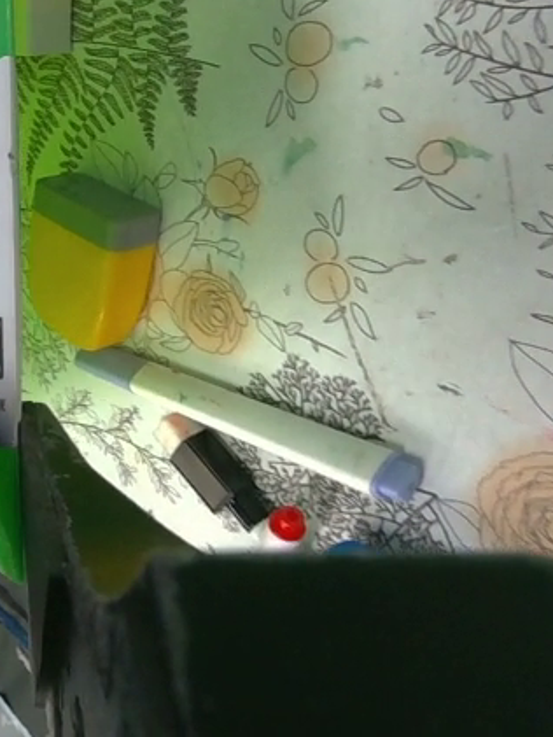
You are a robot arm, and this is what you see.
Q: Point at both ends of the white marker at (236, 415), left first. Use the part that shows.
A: (78, 351) and (418, 489)
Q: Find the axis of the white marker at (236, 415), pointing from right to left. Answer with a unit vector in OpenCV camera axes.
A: [-0.81, -0.28, 0.52]
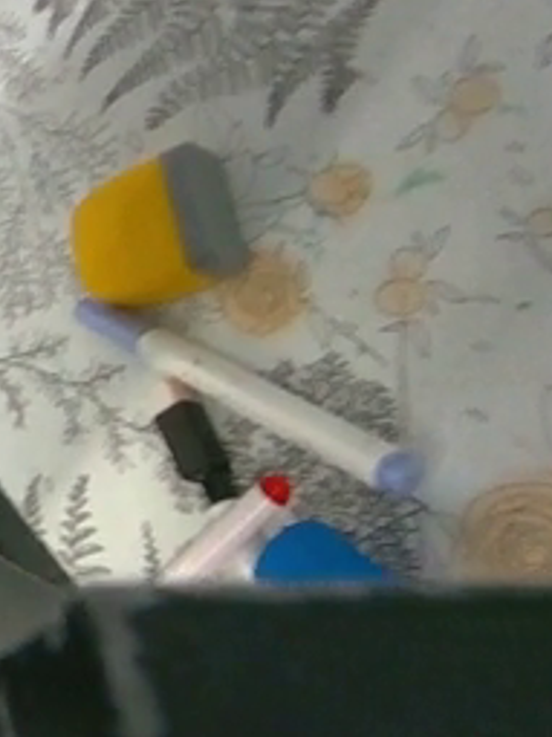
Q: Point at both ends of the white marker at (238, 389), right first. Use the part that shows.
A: (418, 483) and (77, 305)
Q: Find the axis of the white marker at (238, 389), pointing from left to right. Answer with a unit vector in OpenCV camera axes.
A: [0.77, 0.40, -0.50]
